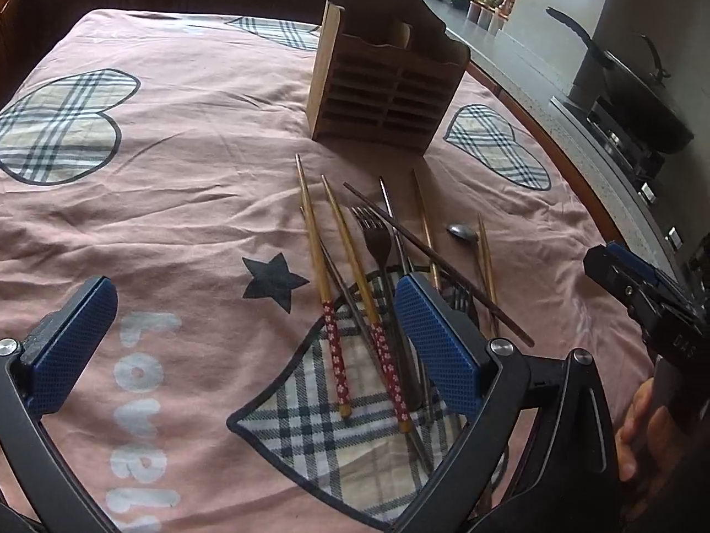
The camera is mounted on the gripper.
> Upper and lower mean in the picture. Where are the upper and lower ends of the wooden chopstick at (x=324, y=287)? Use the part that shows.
(x=295, y=154) and (x=346, y=418)
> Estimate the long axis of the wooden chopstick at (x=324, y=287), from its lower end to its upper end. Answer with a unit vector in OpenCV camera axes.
[-0.24, -0.86, 0.46]
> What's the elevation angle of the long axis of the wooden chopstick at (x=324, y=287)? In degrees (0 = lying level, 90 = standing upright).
1°
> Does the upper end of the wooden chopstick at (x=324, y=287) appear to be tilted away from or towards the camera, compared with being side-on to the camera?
away from the camera
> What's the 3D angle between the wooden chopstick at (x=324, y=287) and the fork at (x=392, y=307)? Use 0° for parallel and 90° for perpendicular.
3°
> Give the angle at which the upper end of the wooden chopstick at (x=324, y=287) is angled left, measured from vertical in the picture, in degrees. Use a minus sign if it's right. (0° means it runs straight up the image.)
11
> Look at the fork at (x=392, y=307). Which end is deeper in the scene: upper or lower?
the upper end
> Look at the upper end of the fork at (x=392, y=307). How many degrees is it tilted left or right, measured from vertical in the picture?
left by 13°
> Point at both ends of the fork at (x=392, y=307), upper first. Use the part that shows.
(x=365, y=202) and (x=412, y=411)
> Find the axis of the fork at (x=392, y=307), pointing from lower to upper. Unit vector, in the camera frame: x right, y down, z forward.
[-0.19, -0.86, 0.47]
